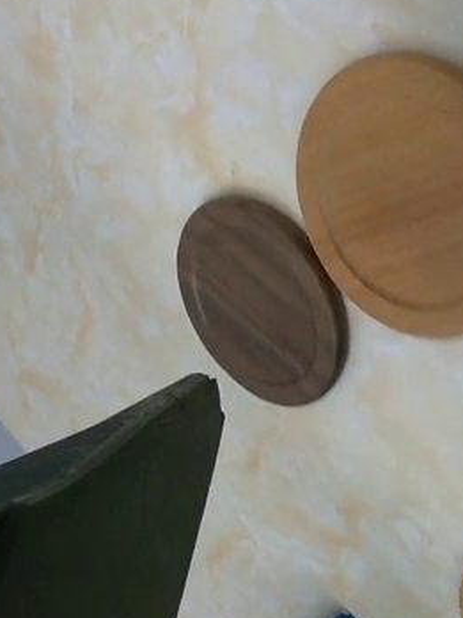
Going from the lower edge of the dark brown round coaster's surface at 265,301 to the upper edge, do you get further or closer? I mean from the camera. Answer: Closer.
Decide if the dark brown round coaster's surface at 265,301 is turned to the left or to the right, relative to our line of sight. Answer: Left.
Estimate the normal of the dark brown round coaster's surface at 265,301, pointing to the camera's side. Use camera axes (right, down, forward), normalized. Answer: x=-0.72, y=0.38, z=-0.58
